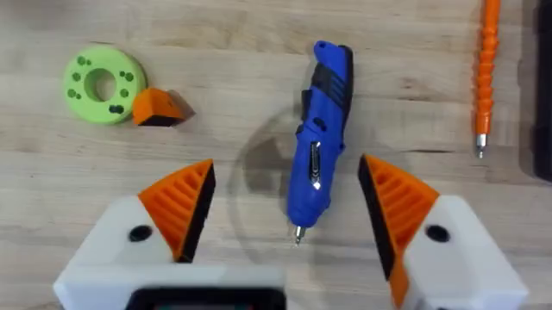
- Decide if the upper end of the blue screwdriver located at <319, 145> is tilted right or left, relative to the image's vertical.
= Right.
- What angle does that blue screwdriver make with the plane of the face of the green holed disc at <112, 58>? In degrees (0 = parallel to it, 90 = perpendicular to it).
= 2°.
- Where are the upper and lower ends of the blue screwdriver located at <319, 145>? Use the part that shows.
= <342, 43> and <297, 245>
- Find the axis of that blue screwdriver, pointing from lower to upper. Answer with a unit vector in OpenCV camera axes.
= x=0.21, y=-0.98, z=-0.04
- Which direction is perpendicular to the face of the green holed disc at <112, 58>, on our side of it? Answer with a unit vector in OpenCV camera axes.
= x=-0.02, y=0.07, z=-1.00
